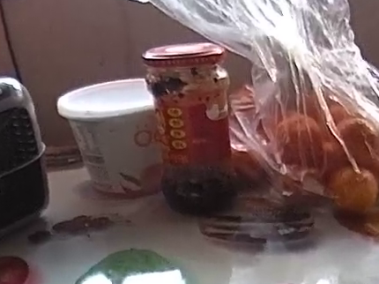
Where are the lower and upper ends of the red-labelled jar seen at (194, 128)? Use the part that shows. (203, 214) and (182, 43)
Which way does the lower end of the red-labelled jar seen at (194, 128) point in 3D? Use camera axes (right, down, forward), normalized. [0.09, 0.94, 0.33]
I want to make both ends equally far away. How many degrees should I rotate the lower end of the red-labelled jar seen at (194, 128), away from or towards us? Turn it 18° towards us
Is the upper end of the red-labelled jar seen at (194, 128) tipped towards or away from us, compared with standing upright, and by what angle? 0°
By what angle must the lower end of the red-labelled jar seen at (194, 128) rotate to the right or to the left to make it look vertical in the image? Turn it 7° to the left
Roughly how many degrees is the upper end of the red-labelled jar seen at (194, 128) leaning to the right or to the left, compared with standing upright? 1° to the right
